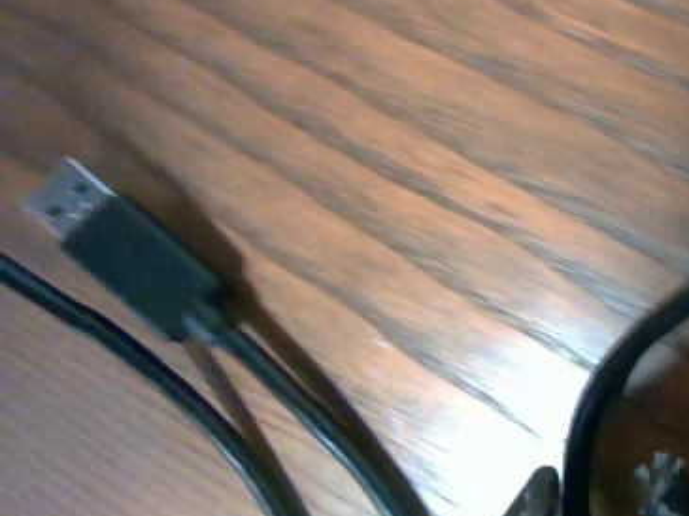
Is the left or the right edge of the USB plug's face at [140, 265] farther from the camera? Left
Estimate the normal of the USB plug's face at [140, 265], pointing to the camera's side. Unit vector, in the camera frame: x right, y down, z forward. x=-0.37, y=-0.17, z=-0.91
